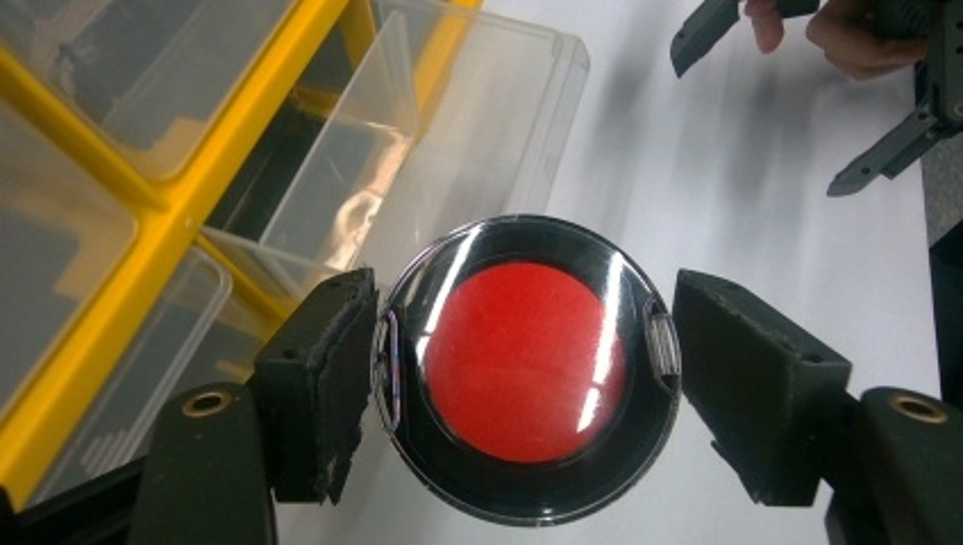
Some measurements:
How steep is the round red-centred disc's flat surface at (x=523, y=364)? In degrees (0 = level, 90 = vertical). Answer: 8°
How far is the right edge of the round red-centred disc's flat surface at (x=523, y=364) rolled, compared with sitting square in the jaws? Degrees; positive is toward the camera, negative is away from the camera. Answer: -1
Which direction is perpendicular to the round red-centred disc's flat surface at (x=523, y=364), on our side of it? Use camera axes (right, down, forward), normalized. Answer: (0.01, -0.29, -0.96)
